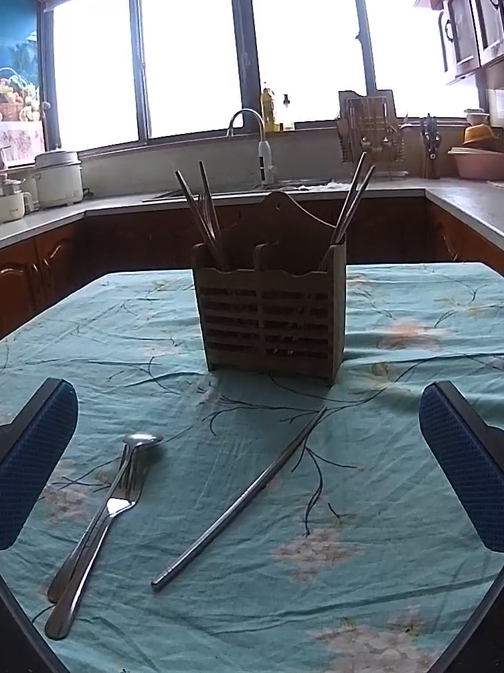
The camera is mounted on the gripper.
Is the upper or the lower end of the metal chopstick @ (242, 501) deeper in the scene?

Upper

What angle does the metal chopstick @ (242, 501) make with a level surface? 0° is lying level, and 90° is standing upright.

1 degree

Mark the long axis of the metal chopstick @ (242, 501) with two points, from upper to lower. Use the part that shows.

(326, 407) and (152, 587)

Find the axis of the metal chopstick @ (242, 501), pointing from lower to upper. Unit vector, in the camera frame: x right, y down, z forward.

x=0.56, y=-0.39, z=0.73

